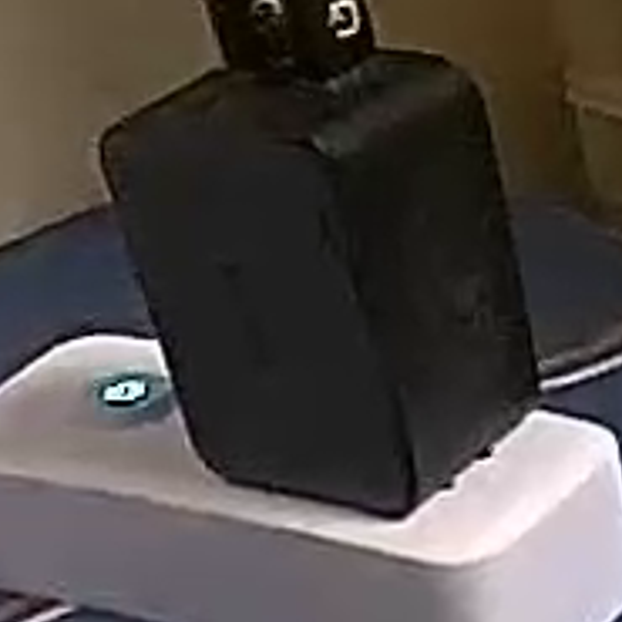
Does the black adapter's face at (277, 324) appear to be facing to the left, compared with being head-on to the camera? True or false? True
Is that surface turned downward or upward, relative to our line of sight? Down
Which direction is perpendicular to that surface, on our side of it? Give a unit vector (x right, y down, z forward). [-0.52, 0.46, -0.72]
